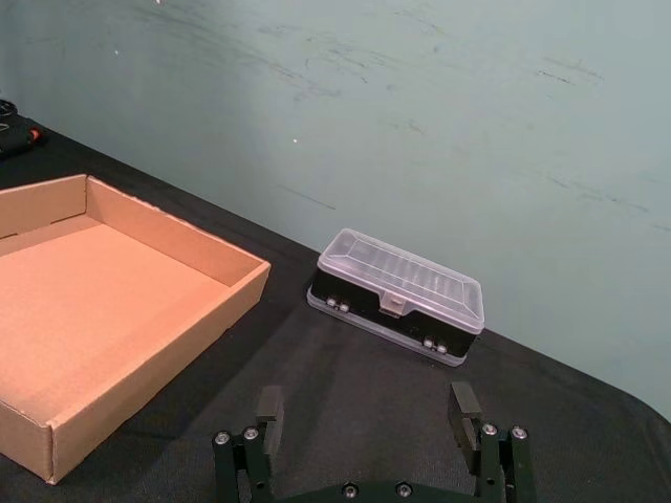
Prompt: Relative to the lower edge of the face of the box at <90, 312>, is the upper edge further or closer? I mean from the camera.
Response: further

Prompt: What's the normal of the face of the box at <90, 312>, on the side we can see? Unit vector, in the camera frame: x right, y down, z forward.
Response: x=0.31, y=-0.85, z=-0.43

